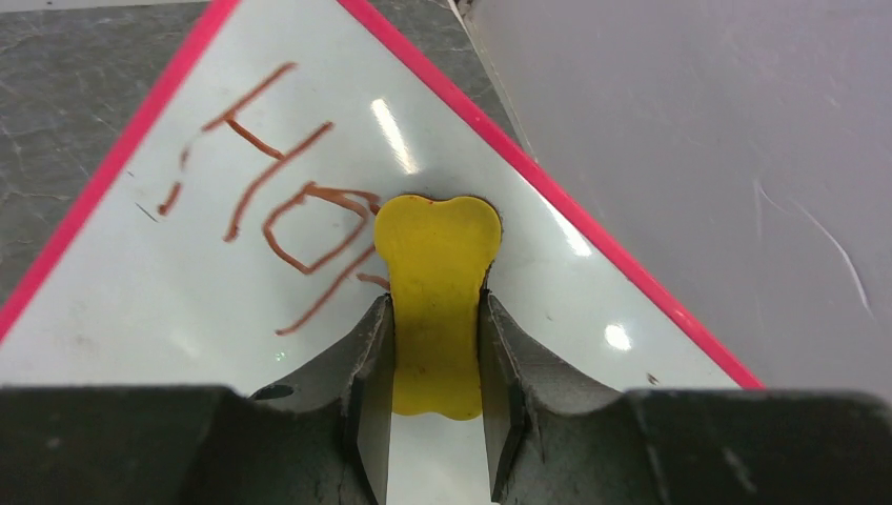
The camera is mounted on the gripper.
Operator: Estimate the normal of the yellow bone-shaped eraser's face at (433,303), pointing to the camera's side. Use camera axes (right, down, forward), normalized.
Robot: x=-0.06, y=0.03, z=-1.00
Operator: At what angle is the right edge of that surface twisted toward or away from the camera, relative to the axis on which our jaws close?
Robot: Toward the camera by 4°.
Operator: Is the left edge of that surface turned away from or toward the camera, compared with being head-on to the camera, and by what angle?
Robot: Away from the camera by 5°.
